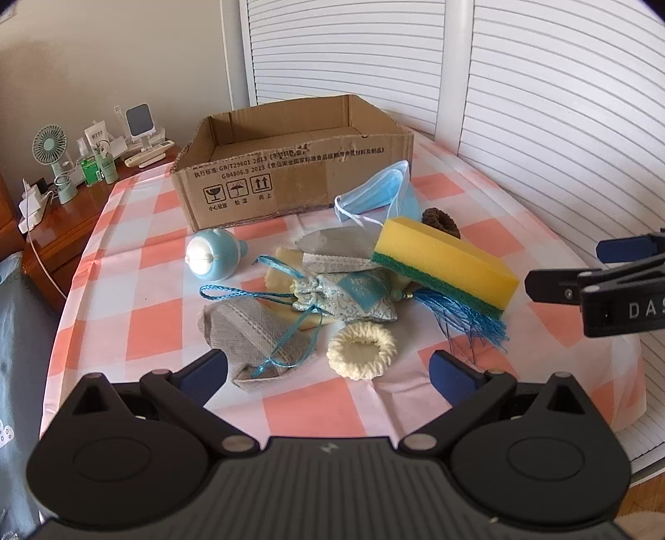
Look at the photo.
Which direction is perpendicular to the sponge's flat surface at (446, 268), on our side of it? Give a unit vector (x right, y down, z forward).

(-0.37, 0.22, -0.90)

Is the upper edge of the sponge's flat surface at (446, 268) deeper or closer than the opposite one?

Closer

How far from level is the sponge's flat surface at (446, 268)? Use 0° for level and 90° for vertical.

61 deg

